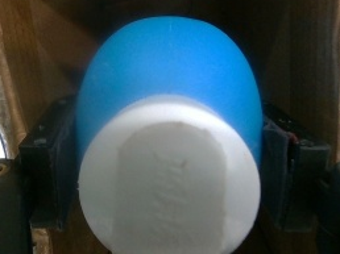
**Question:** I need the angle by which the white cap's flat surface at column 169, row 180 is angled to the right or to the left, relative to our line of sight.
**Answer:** Right by 1°.

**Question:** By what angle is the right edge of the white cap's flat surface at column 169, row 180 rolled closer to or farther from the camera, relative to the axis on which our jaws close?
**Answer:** Closer by 6°.

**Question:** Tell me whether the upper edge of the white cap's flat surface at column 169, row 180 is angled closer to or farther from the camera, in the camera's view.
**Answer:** Closer.

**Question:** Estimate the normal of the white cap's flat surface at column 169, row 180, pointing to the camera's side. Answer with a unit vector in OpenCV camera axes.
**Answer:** x=0.03, y=0.24, z=-0.97

